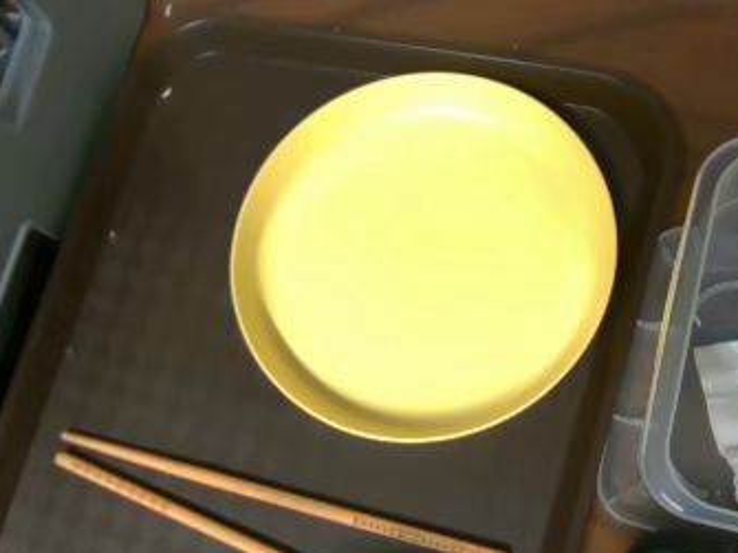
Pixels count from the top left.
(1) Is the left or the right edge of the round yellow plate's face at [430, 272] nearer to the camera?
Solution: right
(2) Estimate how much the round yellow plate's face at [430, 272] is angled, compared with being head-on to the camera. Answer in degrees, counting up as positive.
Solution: 20
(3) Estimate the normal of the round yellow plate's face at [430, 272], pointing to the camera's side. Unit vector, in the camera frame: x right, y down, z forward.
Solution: x=-0.22, y=-0.33, z=-0.92
